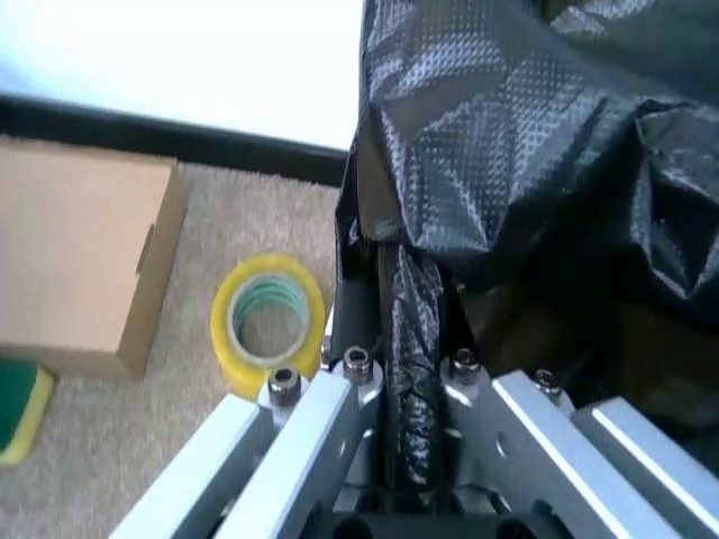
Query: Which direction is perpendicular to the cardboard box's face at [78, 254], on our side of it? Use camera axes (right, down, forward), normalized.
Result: x=0.15, y=-0.53, z=-0.83
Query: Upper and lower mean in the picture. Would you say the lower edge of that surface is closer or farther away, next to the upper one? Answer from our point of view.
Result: closer
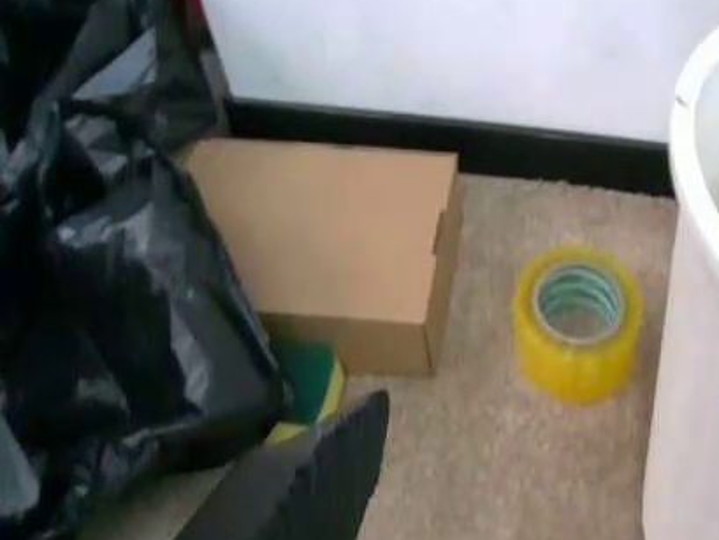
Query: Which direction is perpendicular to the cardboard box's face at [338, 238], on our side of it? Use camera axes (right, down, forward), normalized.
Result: x=-0.19, y=-0.73, z=-0.66
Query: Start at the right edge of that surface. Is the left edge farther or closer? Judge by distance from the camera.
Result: farther
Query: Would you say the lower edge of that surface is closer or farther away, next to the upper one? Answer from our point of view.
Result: closer
